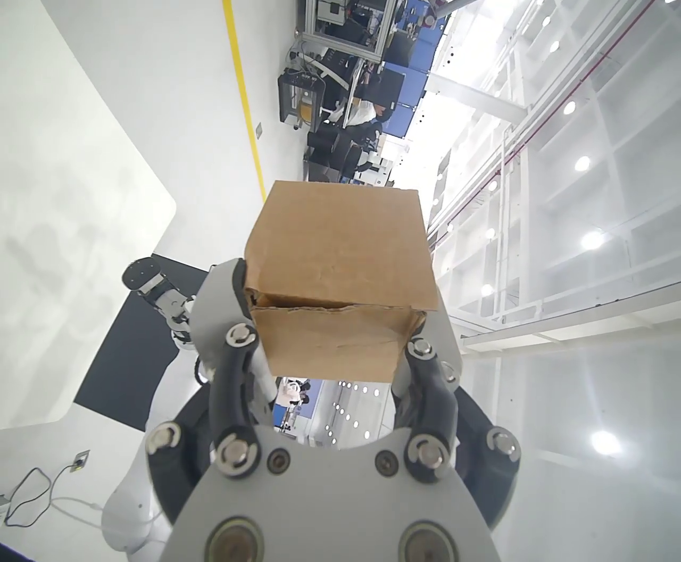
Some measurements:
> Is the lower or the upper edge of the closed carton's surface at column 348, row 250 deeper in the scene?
The upper edge.
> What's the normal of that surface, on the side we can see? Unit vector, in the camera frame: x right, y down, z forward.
[0.07, -0.56, -0.82]
